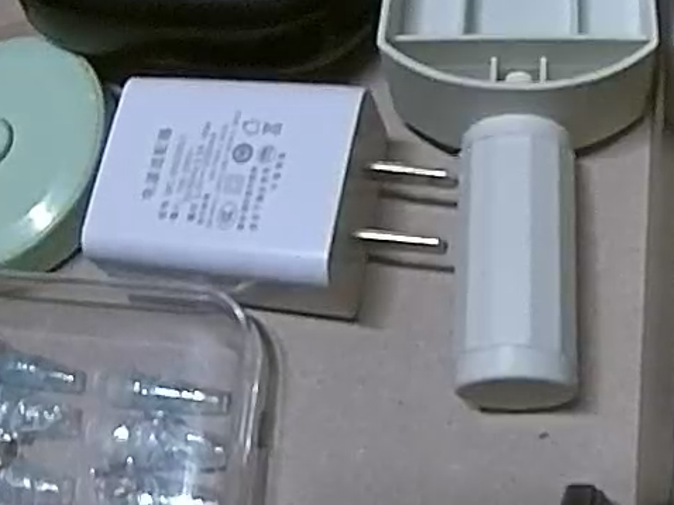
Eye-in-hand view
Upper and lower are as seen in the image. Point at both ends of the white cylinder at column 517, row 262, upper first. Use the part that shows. column 526, row 113 and column 509, row 411
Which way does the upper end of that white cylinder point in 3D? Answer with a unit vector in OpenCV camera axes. (0.12, -0.93, 0.36)
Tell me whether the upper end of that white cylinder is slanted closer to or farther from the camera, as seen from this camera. farther from the camera
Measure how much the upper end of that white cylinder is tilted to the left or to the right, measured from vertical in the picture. 3 degrees to the right
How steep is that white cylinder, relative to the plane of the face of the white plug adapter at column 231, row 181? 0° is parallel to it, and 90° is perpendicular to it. 3 degrees
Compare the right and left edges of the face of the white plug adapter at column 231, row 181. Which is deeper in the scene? the left edge
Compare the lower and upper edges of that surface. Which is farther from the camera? the upper edge
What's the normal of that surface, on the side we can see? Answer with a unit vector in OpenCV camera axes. (-0.25, -0.32, -0.91)
